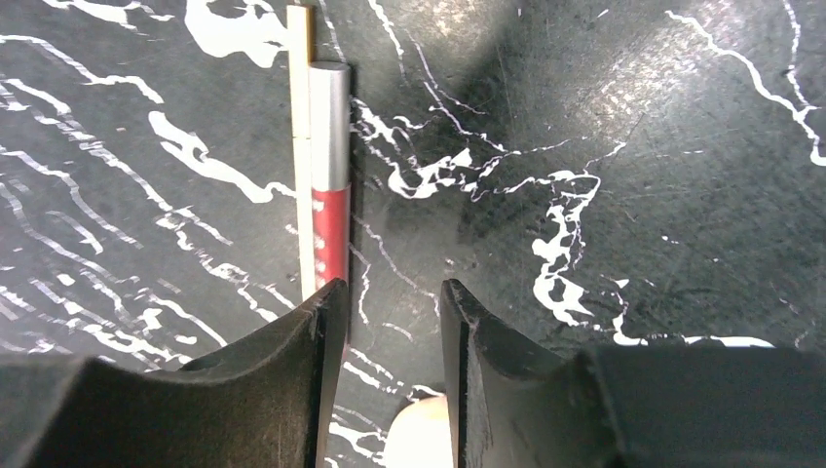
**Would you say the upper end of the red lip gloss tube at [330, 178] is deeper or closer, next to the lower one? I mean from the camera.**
Closer

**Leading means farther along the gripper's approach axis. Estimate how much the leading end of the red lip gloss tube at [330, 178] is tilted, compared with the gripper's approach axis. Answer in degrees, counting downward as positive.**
-72

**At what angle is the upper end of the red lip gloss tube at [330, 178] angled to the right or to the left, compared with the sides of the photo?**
2 deg left

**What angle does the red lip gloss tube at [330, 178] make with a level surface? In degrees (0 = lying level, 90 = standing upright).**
0 deg

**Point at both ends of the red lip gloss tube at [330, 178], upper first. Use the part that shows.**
[326, 62] and [333, 286]

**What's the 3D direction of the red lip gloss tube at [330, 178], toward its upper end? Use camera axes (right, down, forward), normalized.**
(0.07, -0.85, -0.52)

